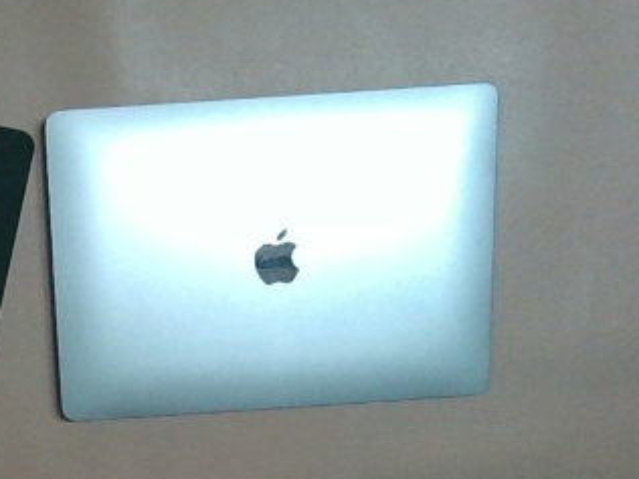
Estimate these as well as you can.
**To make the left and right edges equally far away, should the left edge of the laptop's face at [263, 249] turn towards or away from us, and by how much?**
Turn it away from us by 18°

